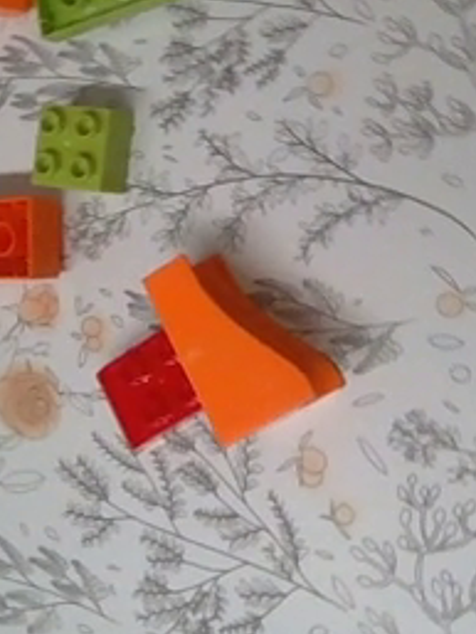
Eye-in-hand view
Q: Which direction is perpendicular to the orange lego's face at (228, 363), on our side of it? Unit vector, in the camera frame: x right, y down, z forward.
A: x=-0.39, y=0.06, z=-0.92
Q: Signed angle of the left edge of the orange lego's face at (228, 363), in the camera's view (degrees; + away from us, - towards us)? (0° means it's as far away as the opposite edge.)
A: 24
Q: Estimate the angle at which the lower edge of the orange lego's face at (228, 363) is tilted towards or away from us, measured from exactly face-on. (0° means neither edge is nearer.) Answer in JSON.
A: {"direction": "away", "degrees": 6}
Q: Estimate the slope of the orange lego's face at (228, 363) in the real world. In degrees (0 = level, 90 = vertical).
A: 1°
